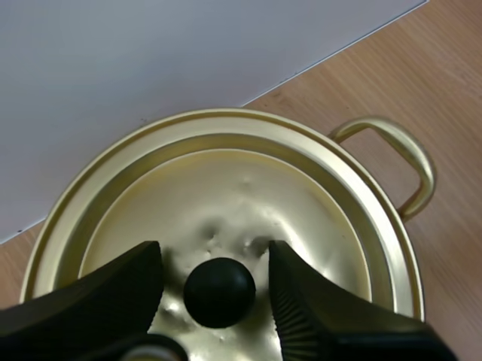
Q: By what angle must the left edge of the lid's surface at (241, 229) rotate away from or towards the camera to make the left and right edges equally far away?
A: 0°
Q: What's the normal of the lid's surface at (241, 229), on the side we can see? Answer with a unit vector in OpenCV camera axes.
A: (0.00, -0.28, -0.96)
